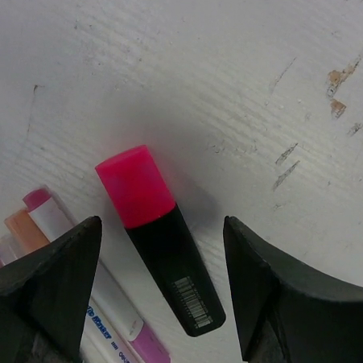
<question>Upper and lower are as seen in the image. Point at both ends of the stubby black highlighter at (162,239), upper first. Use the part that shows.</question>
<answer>(118,154) and (210,332)</answer>
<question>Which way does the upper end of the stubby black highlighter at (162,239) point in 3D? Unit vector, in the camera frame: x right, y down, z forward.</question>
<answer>(-0.40, -0.86, -0.30)</answer>
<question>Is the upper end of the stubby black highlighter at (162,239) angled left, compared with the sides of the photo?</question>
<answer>yes</answer>
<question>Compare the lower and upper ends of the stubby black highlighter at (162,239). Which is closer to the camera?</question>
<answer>the upper end</answer>
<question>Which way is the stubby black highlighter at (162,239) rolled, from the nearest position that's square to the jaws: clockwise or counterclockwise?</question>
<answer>counterclockwise</answer>
